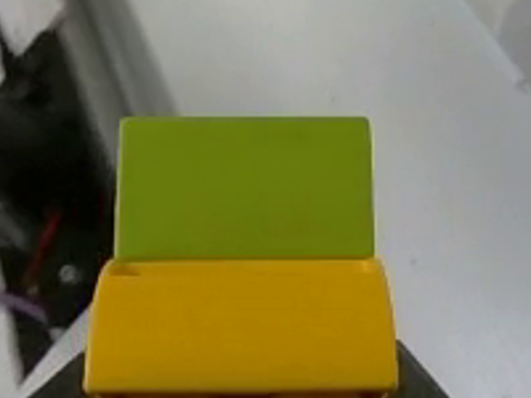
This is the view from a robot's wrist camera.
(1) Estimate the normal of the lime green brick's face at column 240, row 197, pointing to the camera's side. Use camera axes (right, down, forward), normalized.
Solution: [-0.03, -0.41, -0.91]
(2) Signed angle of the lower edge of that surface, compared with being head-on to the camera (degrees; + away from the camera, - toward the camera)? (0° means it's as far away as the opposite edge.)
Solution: -25
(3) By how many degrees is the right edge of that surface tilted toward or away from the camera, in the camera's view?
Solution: toward by 3°
